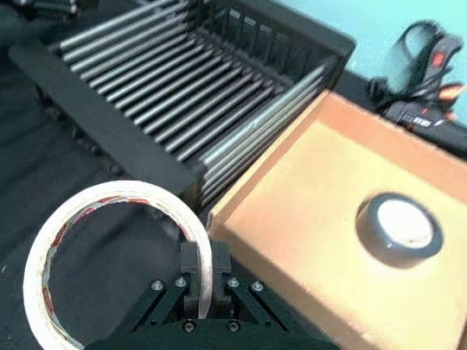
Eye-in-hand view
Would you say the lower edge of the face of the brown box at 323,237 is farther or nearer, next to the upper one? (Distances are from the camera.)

nearer

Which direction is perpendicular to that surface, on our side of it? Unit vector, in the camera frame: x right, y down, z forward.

x=0.15, y=-0.58, z=-0.80

